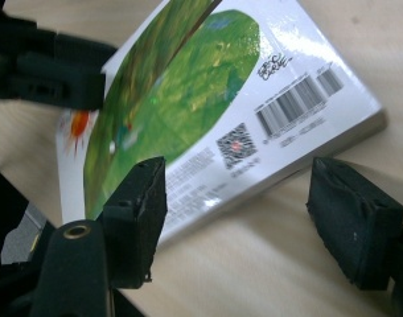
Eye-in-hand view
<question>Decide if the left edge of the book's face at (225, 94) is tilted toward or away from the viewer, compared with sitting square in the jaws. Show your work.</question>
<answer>Normal (right, down, forward): [-0.59, -0.16, -0.79]
Line between the fingertips: [1.00, 0.01, -0.03]
Result: away</answer>
